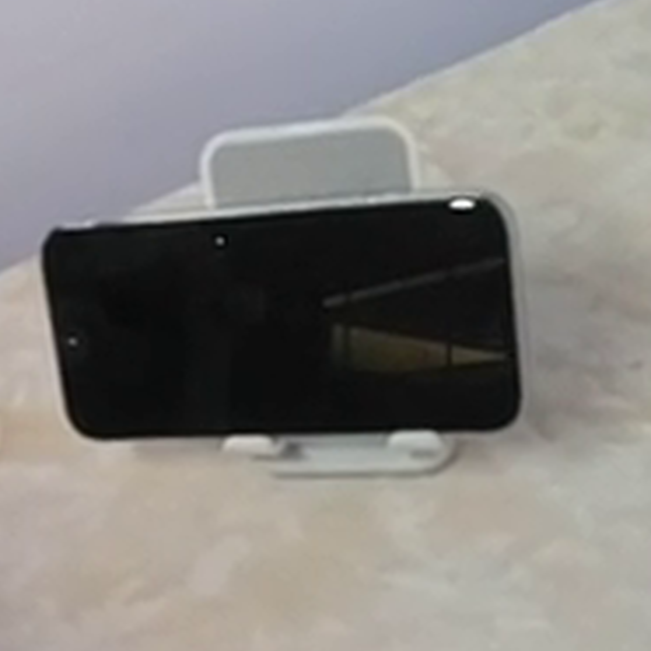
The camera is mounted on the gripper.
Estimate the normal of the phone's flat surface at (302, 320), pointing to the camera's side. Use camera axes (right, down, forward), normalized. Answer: [-0.26, 0.31, -0.92]
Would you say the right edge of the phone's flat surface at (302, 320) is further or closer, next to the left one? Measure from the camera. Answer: Closer.
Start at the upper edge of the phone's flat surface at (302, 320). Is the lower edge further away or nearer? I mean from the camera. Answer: Further away.
